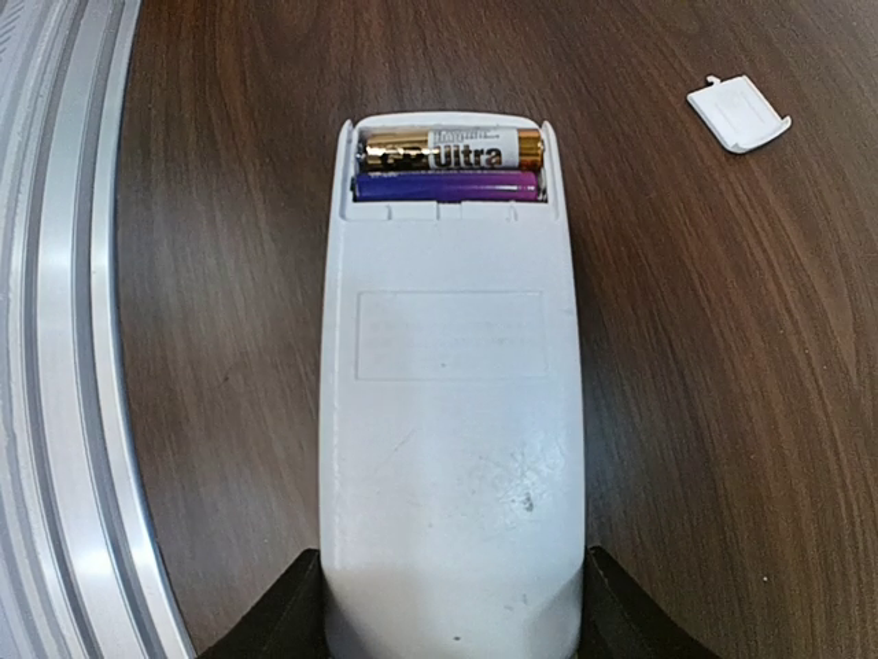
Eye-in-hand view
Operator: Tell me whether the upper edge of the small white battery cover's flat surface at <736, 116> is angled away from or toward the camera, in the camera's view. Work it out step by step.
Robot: Normal (right, down, forward): (0.04, -0.23, -0.97)
Result: away
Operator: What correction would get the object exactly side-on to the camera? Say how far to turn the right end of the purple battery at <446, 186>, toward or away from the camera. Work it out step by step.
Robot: Ends: right <538, 187>; left <354, 188>
Axis, left to right (right, down, forward): (1.00, -0.01, 0.00)
Result: turn it toward the camera by 1°
